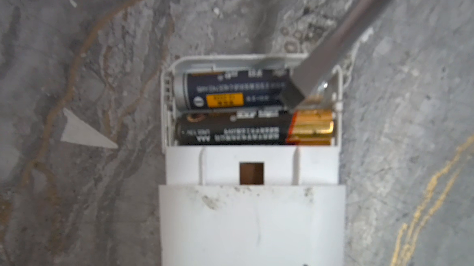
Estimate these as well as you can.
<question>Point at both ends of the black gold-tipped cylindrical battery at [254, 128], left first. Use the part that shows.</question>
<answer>[175, 130] and [334, 126]</answer>
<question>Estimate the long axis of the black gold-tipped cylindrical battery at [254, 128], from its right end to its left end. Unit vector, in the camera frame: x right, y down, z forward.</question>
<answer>[-1.00, 0.03, 0.05]</answer>
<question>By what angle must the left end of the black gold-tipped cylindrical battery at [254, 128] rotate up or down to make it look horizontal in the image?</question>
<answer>turn it up by 1 degree</answer>
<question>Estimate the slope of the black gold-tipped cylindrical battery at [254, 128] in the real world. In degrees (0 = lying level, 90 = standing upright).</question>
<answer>0 degrees</answer>
